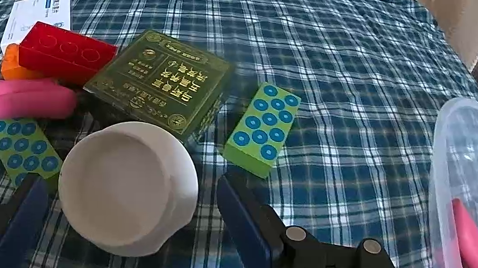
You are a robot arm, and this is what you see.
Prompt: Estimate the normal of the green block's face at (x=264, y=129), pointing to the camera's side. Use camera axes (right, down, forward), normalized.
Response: (0.21, -0.59, -0.78)

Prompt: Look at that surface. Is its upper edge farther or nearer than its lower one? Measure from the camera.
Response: farther

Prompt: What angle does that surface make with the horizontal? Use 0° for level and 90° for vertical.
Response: 0 degrees

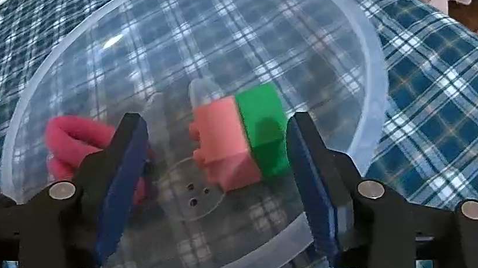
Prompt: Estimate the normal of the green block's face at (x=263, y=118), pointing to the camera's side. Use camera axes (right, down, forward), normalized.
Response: (-0.21, -0.52, -0.83)

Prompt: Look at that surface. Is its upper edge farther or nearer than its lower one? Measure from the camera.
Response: farther

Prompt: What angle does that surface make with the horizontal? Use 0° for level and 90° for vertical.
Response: 5 degrees

